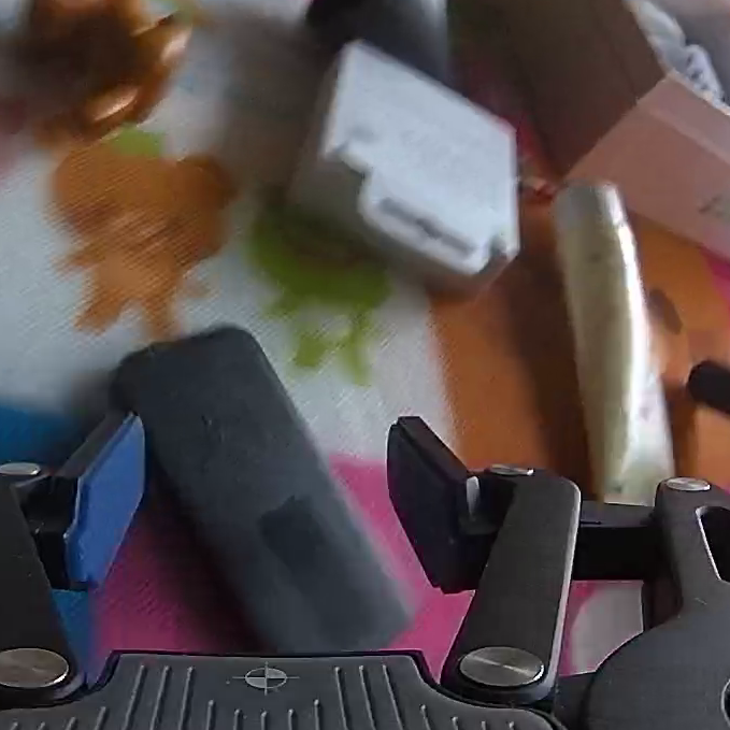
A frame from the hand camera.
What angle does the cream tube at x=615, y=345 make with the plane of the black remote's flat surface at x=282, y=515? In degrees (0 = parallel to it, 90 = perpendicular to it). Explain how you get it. Ends: upper x=583, y=180; lower x=637, y=510
Axis, lower to upper (right, down, forward): (-0.02, -0.92, 0.39)
Other normal: (0.49, -0.44, -0.75)
Result: 6°
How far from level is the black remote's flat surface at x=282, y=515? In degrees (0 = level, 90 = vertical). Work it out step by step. Normal (right, down, forward): (0.49, -0.44, -0.75)
Up: (0.53, -0.45, -0.72)
Result: 3°
